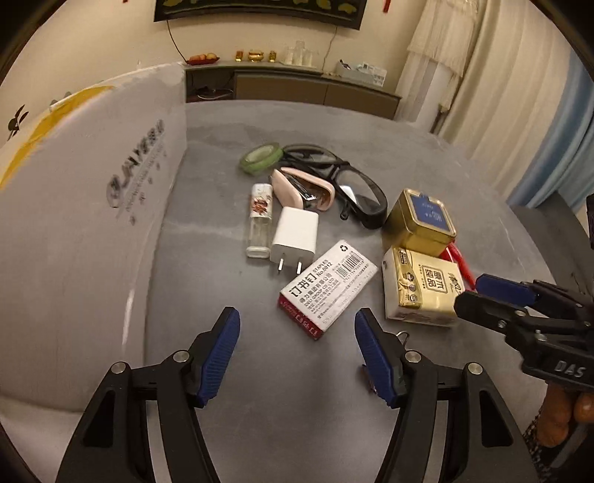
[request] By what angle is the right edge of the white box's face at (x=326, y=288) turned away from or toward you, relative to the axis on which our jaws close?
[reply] Away by 9 deg
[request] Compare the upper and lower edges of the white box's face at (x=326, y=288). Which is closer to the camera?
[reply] Lower
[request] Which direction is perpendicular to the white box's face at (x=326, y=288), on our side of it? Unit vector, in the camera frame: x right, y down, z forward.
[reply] (0.17, -0.63, -0.76)
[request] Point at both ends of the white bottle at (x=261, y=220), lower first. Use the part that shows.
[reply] (x=259, y=257) and (x=263, y=183)
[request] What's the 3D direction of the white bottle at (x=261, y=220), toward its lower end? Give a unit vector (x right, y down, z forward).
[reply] (0.03, 0.87, -0.50)
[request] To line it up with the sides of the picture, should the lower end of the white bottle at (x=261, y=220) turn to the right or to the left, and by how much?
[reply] Turn it right by 4 deg
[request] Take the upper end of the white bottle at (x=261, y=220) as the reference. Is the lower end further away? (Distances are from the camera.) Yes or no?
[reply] No
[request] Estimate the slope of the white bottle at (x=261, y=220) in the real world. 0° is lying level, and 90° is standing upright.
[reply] 10 deg
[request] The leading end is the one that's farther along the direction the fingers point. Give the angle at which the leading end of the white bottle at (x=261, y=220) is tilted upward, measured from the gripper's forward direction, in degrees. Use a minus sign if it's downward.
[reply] 47
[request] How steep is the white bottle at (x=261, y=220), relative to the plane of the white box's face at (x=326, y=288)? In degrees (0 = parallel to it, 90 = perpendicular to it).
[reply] 10 deg
